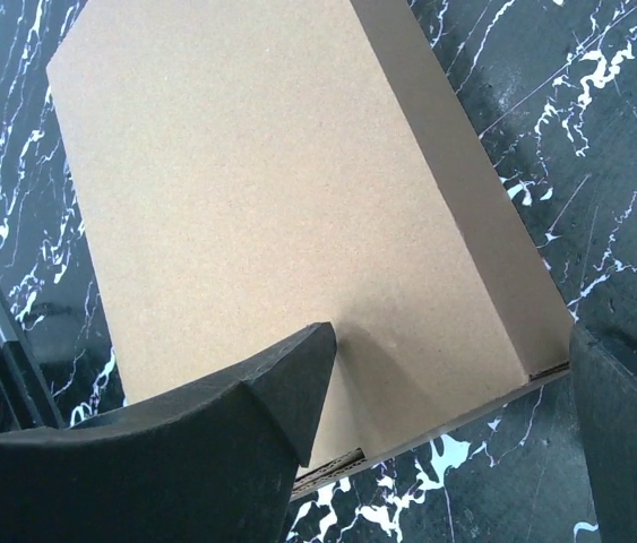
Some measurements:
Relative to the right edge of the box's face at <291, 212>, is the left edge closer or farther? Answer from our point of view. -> Farther
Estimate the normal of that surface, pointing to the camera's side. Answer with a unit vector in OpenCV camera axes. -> (-0.71, -0.03, -0.70)
